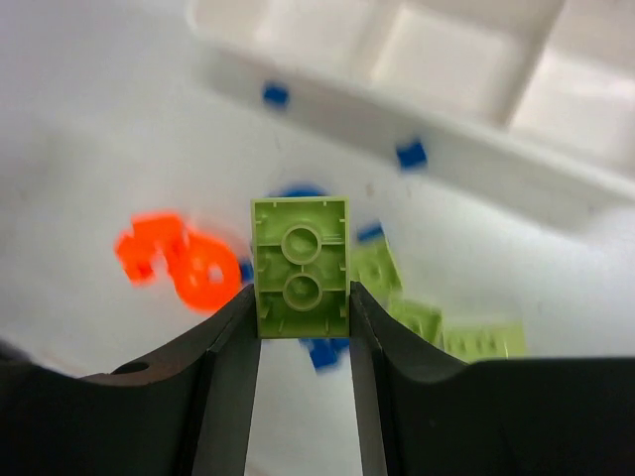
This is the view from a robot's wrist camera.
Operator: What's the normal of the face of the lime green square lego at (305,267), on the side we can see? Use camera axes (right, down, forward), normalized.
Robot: (0.00, 0.06, -1.00)
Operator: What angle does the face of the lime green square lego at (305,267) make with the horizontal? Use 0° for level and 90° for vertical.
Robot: 13°
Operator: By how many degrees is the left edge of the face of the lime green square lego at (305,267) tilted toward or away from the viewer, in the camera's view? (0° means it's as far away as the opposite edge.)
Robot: Away from the viewer by 2°
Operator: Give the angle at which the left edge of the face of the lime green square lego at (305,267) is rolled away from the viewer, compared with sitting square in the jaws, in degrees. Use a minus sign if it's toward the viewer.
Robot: 0
